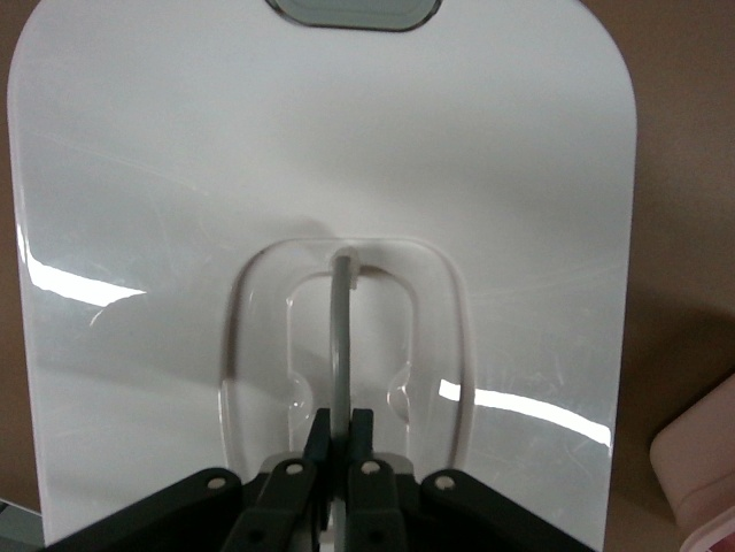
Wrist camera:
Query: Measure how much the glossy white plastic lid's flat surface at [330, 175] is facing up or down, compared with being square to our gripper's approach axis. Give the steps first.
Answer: Normal (right, down, forward): x=0.04, y=0.13, z=-0.99
Fingers: x=0.01, y=-0.08, z=1.00
Result: 3 degrees down
